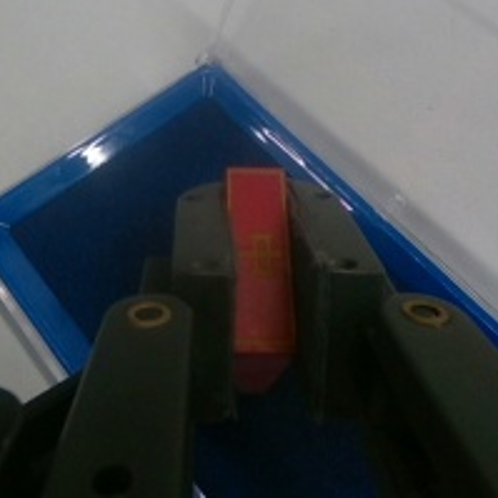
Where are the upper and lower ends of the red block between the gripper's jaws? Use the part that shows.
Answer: (260, 168) and (266, 391)
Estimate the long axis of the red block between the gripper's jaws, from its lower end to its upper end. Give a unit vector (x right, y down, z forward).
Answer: (-0.01, -0.89, 0.45)
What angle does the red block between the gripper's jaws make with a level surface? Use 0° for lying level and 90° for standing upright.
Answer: 4°
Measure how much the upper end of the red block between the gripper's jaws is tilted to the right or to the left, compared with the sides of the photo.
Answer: 2° left
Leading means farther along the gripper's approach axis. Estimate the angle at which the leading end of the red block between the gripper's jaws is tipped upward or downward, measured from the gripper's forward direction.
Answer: 41° up
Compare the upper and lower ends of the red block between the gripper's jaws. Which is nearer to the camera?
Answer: lower
